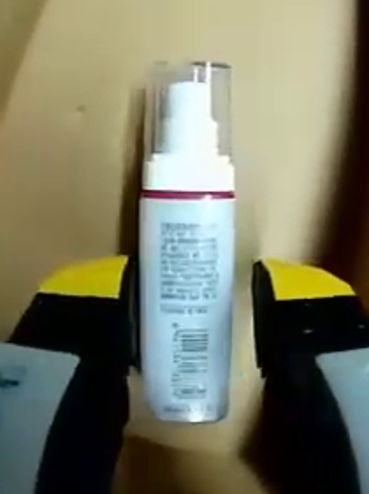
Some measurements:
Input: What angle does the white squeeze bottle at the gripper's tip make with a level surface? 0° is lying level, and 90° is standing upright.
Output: 5°.
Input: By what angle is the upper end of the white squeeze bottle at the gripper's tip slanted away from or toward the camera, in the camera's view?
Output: 8° toward.
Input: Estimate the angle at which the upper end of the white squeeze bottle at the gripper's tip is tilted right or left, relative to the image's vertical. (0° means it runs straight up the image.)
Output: 1° right.
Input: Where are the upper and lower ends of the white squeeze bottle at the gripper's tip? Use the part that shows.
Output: x=189, y=61 and x=180, y=421
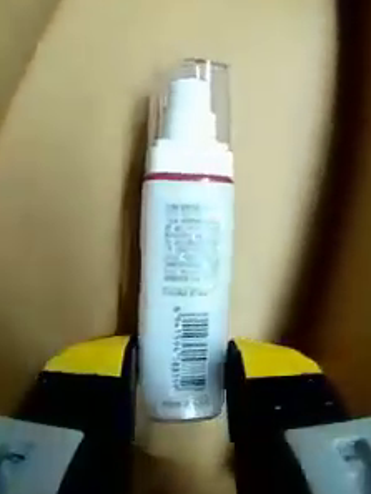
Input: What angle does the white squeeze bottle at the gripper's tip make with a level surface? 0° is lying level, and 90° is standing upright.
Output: 1°.
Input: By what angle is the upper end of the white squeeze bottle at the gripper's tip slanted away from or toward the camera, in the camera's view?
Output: 5° toward.
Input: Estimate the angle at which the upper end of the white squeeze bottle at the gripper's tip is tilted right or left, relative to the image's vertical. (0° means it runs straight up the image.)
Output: 3° right.
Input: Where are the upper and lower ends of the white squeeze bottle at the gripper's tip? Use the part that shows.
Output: x=192, y=60 and x=177, y=421
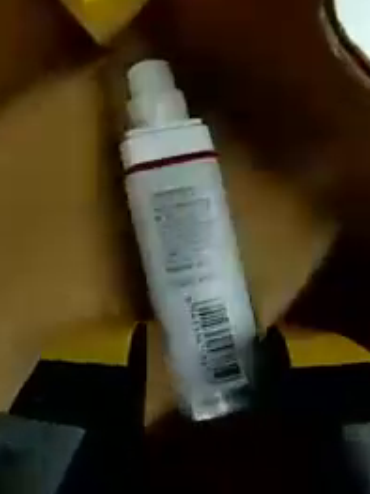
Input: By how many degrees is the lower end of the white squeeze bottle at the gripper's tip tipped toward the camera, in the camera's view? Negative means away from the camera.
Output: 4
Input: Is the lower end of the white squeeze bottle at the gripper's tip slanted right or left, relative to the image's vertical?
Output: Right.
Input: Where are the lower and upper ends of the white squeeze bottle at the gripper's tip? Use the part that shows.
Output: x=228, y=414 and x=146, y=60
